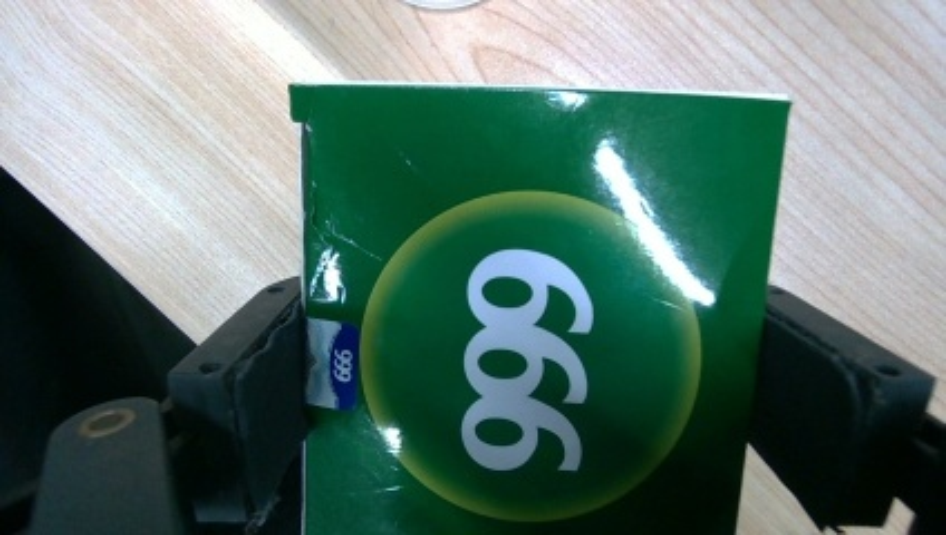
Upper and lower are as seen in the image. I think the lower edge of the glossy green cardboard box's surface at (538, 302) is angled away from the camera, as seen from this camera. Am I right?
Yes

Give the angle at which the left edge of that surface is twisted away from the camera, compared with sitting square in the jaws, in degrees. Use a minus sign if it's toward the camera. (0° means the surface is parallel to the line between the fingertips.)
4

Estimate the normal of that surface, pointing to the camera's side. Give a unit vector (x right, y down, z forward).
(-0.07, 0.14, -0.99)

